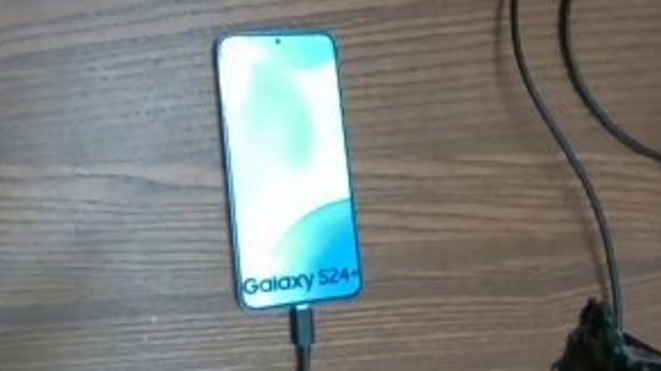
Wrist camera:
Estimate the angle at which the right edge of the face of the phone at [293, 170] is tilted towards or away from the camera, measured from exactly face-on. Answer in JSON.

{"direction": "away", "degrees": 21}

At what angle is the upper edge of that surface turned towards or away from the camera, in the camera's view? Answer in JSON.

{"direction": "away", "degrees": 4}

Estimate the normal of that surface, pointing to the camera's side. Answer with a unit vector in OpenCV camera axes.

x=0.40, y=-0.04, z=-0.91

